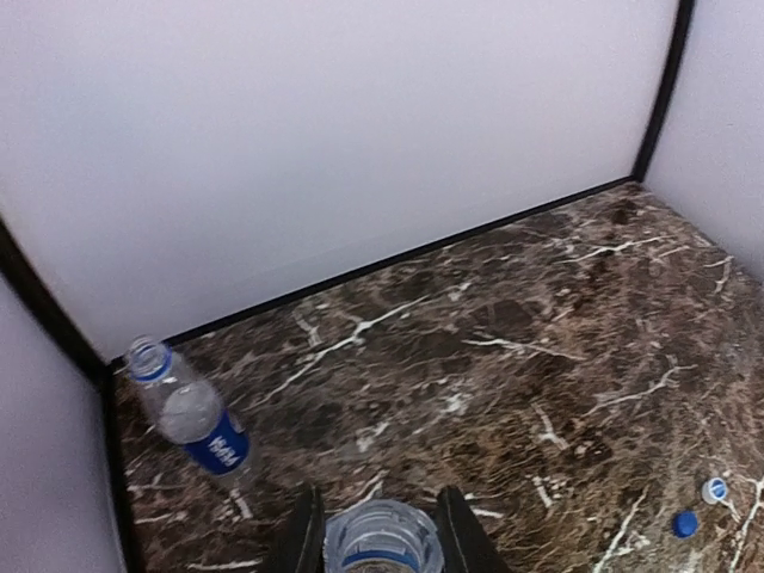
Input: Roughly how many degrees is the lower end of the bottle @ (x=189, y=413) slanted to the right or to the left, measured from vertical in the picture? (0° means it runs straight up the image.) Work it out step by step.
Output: Ends: lower (x=249, y=481); upper (x=134, y=340)
Result: right by 39 degrees
